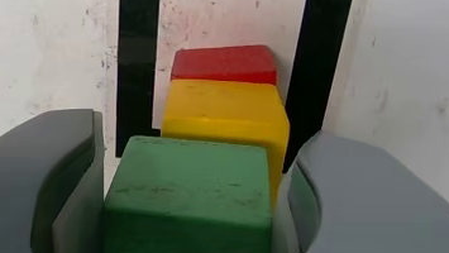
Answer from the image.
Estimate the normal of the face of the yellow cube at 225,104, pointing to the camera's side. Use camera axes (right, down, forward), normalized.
x=0.08, y=-0.92, z=-0.37
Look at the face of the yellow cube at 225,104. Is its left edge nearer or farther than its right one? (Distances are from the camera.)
nearer
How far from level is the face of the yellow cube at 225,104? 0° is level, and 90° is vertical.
90°
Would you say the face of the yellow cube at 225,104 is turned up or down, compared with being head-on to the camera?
up
